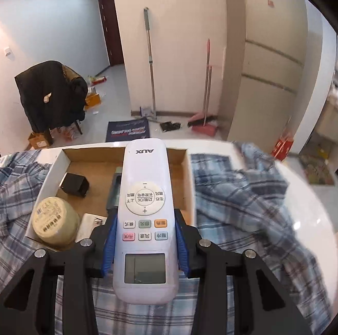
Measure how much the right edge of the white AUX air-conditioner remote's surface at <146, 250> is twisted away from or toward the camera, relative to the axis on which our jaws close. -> 6° toward.
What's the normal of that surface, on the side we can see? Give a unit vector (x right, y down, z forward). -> [0.02, -0.61, -0.79]
